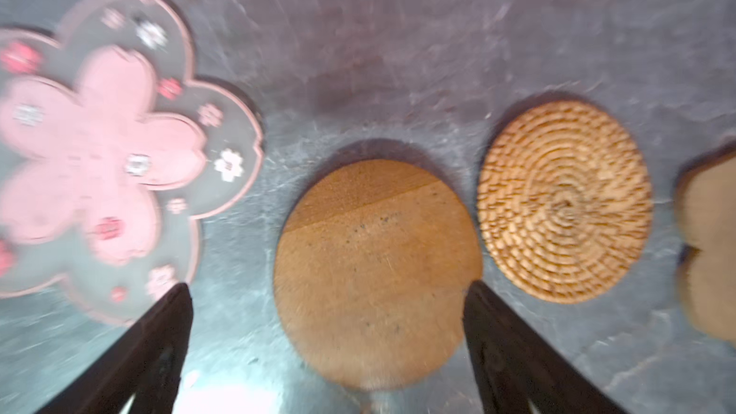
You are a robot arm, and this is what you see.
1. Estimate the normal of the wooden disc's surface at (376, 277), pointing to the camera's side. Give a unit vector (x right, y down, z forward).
(0.27, 0.18, -0.95)
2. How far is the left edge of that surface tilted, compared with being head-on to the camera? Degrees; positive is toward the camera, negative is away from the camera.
18
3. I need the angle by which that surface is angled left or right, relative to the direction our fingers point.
9° right
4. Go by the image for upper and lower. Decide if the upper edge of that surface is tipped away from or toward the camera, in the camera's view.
toward
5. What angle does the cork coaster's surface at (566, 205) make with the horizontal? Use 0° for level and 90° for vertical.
1°
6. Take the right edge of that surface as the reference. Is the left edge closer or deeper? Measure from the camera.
closer
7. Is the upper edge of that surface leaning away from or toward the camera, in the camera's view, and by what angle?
12° toward
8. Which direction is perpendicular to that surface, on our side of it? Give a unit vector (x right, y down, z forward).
(0.25, 0.20, -0.95)
